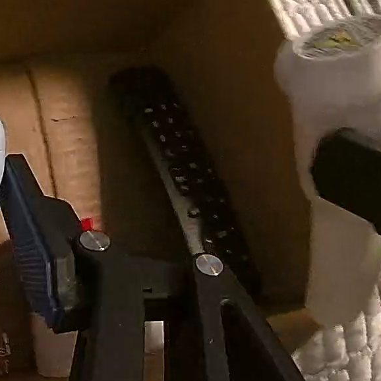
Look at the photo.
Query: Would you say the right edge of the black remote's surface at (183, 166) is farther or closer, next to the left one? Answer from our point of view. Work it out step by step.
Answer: Normal (right, down, forward): x=0.53, y=-0.46, z=-0.71
Result: Farther.
